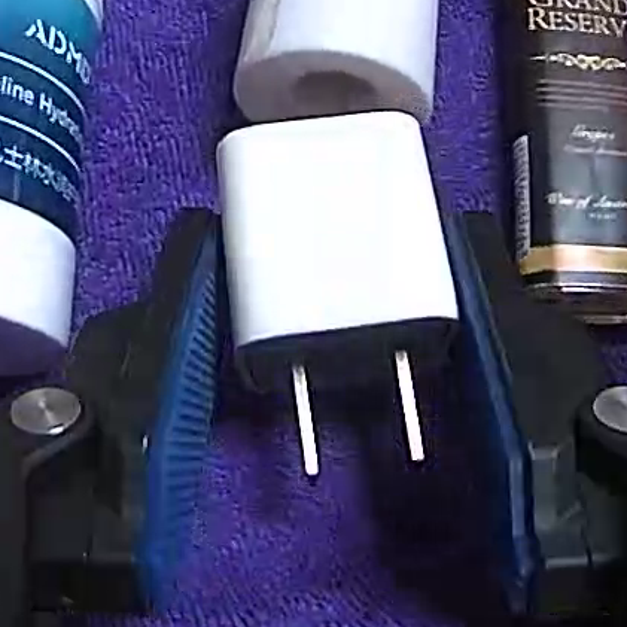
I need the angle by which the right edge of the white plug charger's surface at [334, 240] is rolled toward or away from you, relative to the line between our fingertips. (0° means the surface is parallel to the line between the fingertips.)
Away by 2°
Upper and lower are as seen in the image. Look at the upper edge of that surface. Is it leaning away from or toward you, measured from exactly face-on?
Away
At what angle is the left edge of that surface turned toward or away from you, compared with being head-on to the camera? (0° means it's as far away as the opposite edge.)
Toward by 3°
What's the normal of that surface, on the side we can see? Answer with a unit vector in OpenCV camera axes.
[0.03, -0.31, -0.95]
